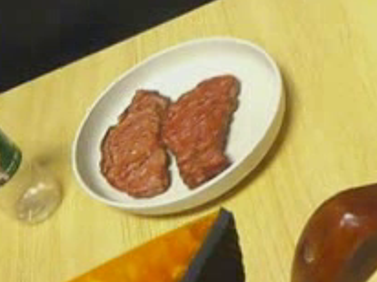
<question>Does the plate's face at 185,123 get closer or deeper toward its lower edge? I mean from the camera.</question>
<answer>closer</answer>
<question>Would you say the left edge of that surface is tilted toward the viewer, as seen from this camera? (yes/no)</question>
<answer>no</answer>
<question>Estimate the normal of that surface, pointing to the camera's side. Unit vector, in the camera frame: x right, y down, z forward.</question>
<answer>x=-0.47, y=-0.59, z=-0.66</answer>
